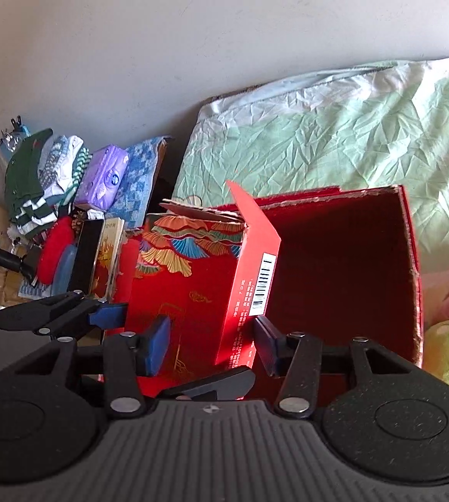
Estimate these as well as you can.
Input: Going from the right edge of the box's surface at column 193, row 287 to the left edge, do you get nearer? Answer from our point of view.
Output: no
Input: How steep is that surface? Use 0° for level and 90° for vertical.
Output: 13 degrees
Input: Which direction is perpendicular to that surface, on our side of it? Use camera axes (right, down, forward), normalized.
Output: (-0.52, -0.12, -0.85)
